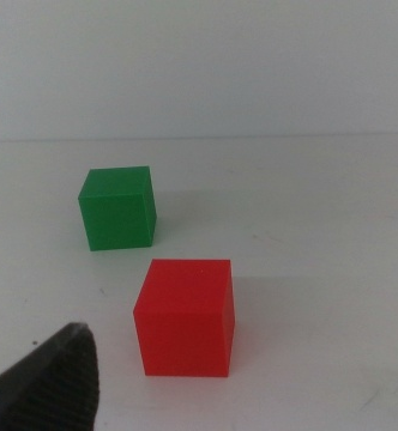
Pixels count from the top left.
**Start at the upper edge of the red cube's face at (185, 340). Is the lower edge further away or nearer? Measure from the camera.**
Further away

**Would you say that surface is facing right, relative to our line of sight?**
No

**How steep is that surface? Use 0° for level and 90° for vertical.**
86 deg

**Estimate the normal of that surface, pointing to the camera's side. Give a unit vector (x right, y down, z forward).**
(-0.11, 0.57, -0.82)

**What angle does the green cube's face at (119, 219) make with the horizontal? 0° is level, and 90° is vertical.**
85 deg

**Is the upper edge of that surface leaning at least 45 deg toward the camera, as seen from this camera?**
No

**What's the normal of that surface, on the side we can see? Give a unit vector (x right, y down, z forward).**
(0.03, 0.57, -0.82)

